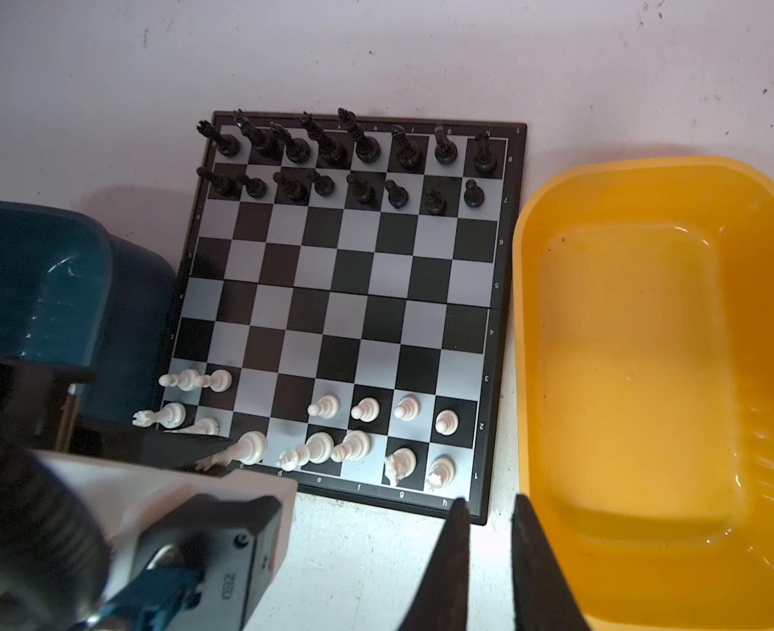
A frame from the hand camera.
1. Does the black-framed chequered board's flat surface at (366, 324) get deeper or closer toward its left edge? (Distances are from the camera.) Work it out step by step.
Normal (right, down, forward): x=-0.37, y=-0.14, z=-0.92
Result: deeper
